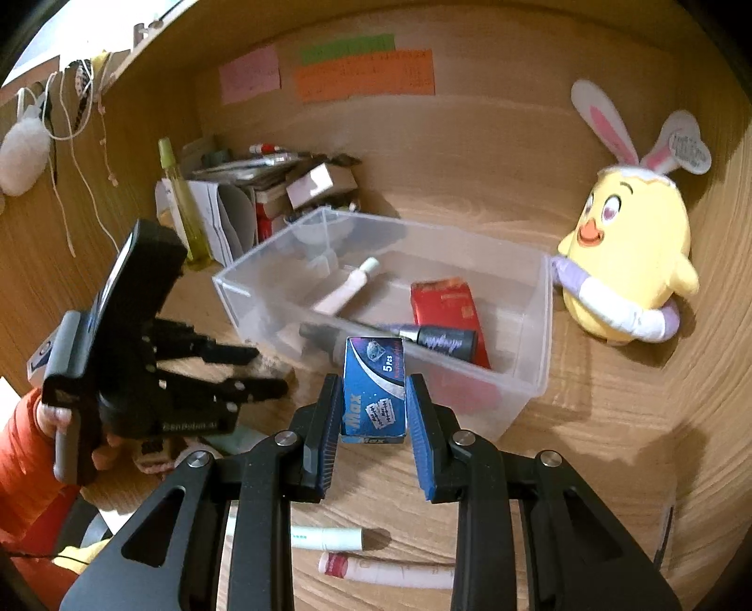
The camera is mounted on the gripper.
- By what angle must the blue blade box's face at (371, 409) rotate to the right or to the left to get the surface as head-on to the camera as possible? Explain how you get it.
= Normal (right, down, forward): (0.01, -0.51, -0.86)
Result: 0 degrees
